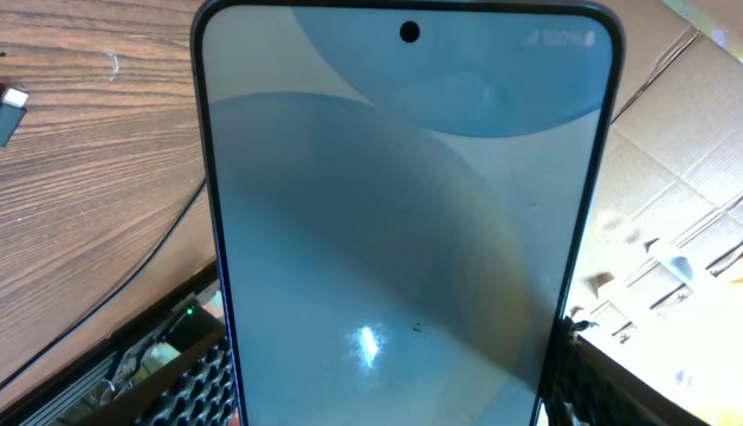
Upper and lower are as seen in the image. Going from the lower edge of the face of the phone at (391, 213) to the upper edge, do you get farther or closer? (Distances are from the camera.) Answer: closer
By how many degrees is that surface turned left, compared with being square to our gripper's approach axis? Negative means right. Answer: 2
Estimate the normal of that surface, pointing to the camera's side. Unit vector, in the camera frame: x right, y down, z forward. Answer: (-0.05, 0.37, -0.93)
